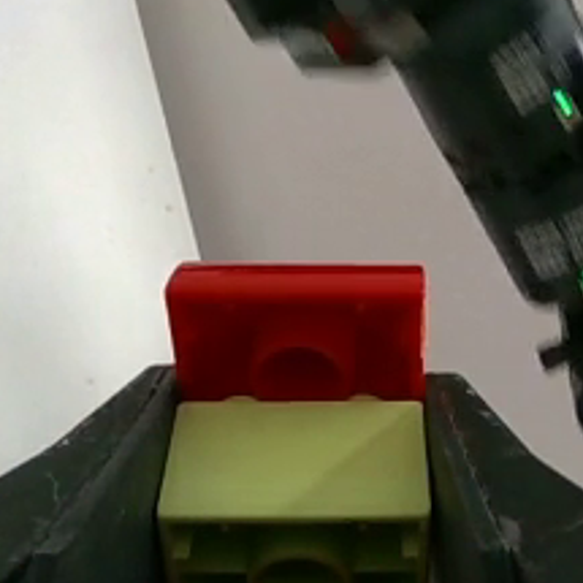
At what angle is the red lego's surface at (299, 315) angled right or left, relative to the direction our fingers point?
2 deg left
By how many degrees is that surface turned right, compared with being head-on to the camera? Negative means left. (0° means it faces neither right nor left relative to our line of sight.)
-5
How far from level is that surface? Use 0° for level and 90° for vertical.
86 deg
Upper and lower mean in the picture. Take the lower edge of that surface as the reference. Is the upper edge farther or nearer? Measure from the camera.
nearer
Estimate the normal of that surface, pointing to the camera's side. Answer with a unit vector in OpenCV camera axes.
(-0.08, 0.43, -0.90)
